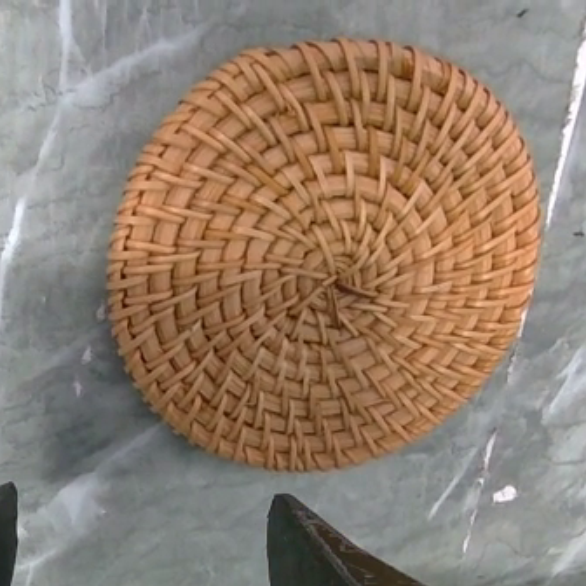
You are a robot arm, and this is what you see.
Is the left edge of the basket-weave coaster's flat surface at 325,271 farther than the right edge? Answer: No
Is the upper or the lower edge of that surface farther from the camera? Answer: Lower
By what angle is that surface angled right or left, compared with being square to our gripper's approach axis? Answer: Right by 10 degrees
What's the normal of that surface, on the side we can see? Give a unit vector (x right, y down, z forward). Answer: (0.31, 0.27, -0.91)
